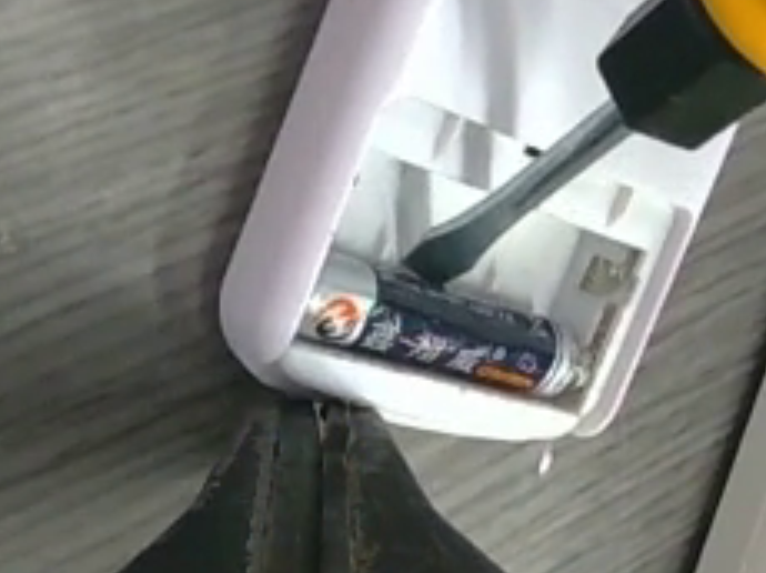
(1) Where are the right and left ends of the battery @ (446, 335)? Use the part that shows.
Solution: (585, 373) and (308, 299)
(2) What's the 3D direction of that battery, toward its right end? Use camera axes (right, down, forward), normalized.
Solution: x=0.79, y=0.22, z=0.57
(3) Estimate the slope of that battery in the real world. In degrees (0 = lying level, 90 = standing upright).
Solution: 3 deg.
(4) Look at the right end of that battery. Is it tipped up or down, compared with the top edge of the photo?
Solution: Down.
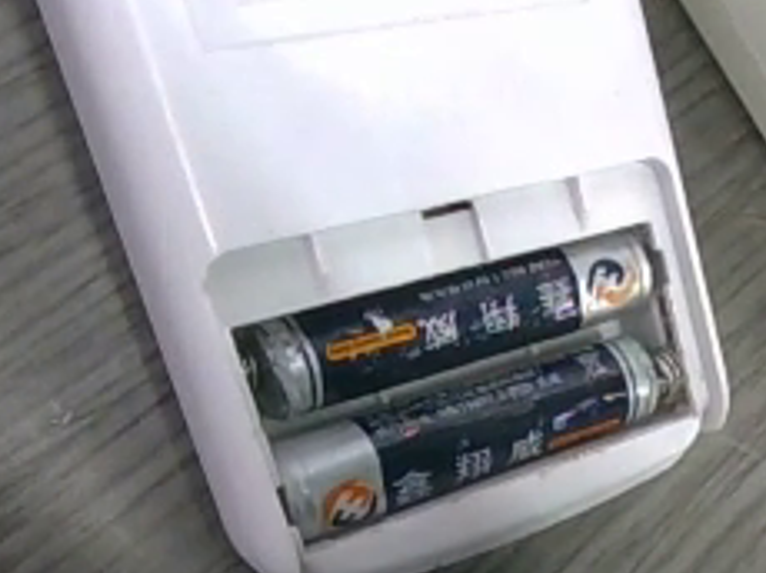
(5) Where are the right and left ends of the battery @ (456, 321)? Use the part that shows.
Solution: (651, 266) and (248, 381)
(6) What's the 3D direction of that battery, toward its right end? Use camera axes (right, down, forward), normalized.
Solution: x=0.90, y=-0.26, z=0.35
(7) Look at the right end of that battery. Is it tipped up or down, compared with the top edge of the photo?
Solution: Up.
